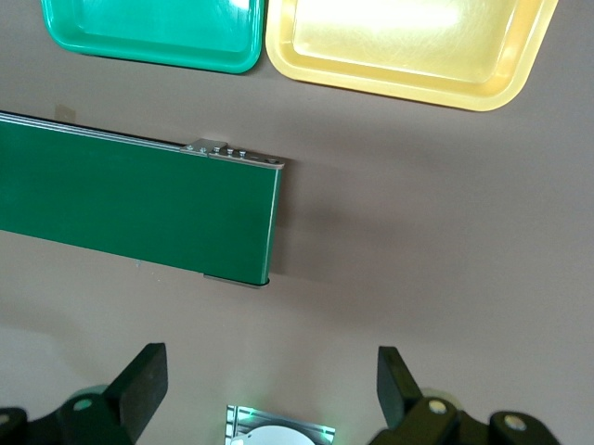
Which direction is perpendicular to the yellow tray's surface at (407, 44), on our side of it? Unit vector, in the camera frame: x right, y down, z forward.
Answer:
(-0.16, 0.38, -0.91)
